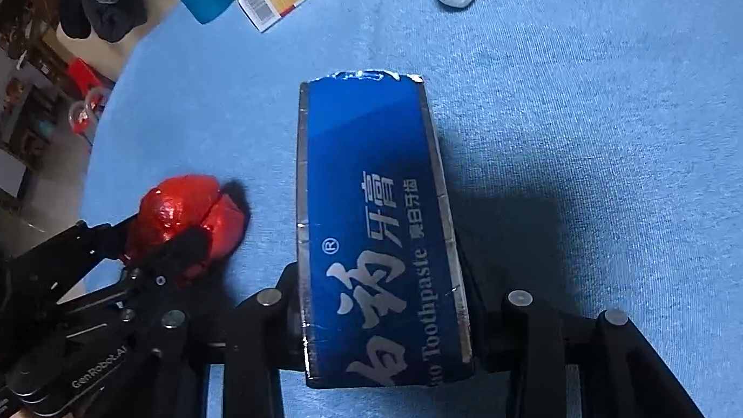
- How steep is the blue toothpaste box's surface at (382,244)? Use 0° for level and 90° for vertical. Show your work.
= Normal (right, down, forward): (0.01, -0.29, -0.96)
Up: (-0.35, -0.32, -0.88)
Result: 21°
